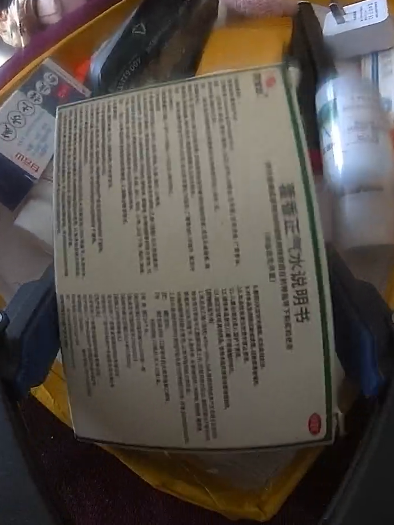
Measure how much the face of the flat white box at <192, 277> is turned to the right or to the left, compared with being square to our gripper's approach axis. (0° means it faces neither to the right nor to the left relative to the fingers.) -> Left by 15 degrees
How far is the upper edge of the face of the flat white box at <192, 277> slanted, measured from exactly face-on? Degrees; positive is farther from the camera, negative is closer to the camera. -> 2
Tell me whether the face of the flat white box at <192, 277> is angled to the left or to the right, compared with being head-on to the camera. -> Left
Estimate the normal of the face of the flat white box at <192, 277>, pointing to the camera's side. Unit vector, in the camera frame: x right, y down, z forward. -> x=-0.20, y=-0.08, z=-0.98
